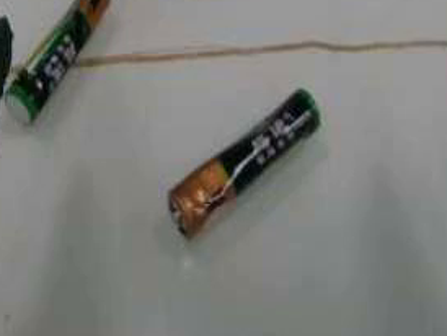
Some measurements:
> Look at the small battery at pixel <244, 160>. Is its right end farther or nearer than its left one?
farther
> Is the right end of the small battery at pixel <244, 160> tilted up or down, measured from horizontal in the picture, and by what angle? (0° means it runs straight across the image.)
38 deg up
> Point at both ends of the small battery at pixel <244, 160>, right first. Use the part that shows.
<315, 103> and <172, 217>
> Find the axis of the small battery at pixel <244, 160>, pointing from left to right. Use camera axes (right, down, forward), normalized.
[0.81, -0.48, 0.33]
